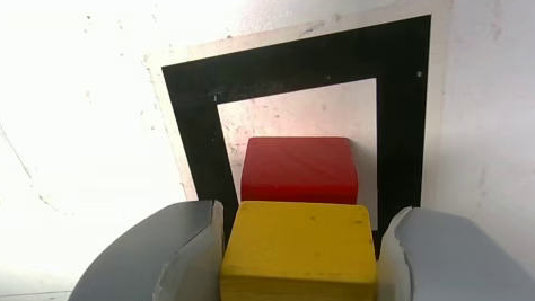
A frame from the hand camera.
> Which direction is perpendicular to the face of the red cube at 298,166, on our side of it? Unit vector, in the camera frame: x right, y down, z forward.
x=-0.03, y=-0.89, z=-0.46
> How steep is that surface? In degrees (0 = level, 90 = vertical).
88°.
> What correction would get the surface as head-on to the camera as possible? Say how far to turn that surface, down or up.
Turn it down by 61°.
